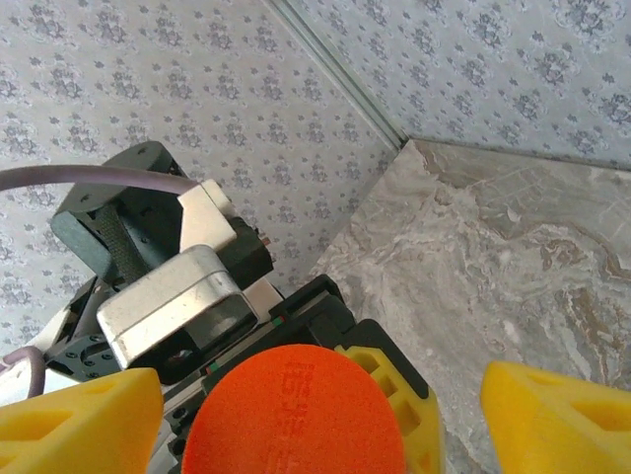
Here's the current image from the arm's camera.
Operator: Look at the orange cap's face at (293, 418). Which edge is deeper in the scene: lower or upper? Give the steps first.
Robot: Normal (right, down, forward): x=-0.14, y=-0.58, z=-0.80
Result: Upper
